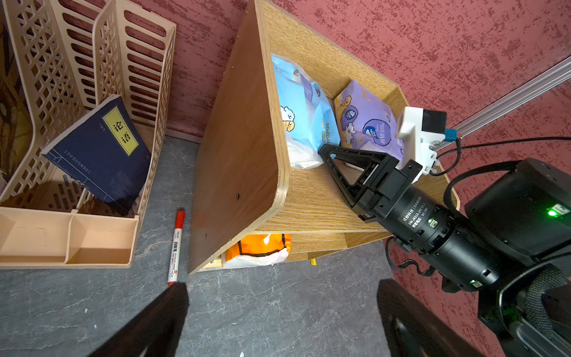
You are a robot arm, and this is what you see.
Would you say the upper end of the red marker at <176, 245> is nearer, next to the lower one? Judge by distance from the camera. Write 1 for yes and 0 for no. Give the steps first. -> Ends: upper <181, 208>; lower <171, 285>
Axis, lower to upper (right, down, forward): (-0.12, -0.88, 0.47)
Result: 0
